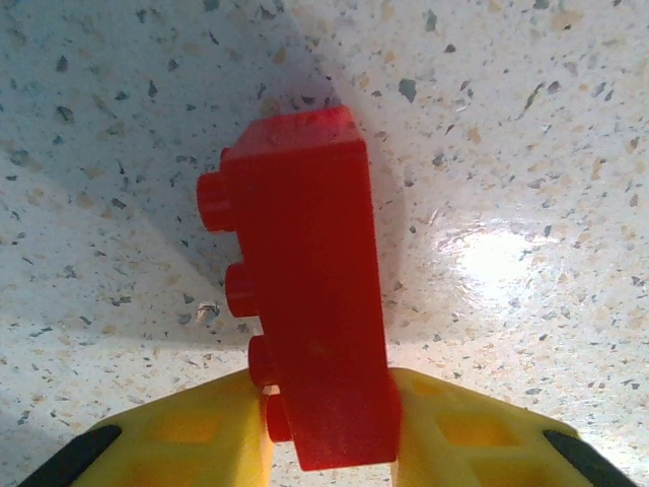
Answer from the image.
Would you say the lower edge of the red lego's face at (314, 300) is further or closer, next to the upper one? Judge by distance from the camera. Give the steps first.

Normal (right, down, forward): (-0.02, 0.41, -0.91)
Result: Further.

